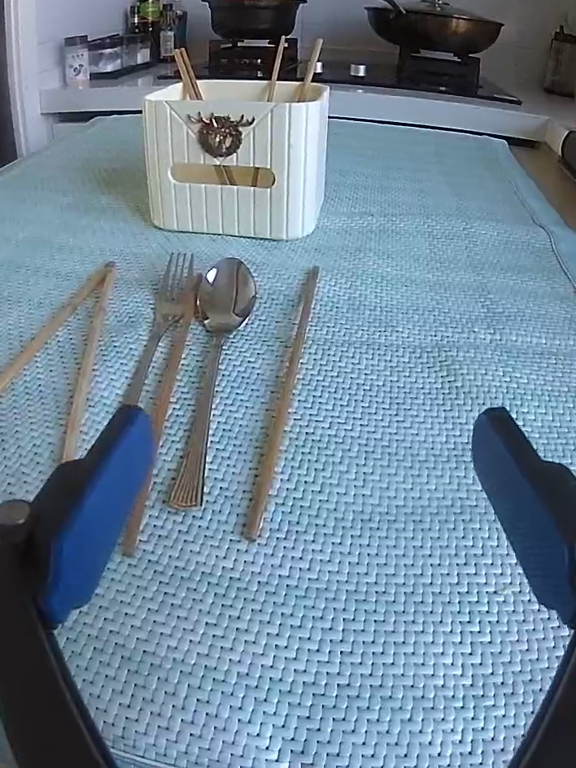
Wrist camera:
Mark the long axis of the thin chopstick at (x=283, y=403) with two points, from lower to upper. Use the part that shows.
(x=249, y=539) and (x=316, y=266)

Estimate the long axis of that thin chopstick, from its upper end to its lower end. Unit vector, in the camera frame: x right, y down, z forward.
x=-0.16, y=0.67, z=-0.72

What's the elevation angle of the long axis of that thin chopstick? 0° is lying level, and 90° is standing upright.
1°

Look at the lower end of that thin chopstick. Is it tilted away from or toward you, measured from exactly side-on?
toward me

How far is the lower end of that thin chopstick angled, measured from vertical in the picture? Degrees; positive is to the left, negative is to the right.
14

